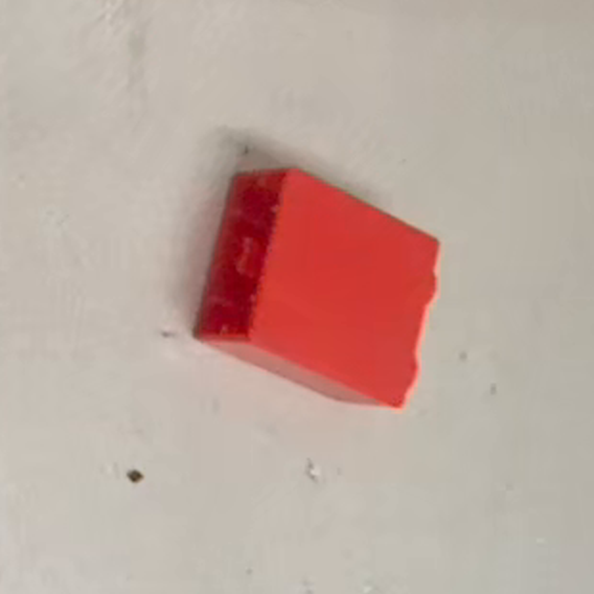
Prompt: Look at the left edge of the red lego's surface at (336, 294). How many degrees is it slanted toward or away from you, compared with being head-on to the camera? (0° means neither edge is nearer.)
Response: toward me by 42 deg

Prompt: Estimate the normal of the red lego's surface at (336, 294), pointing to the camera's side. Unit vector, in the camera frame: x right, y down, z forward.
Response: (0.65, -0.01, -0.76)

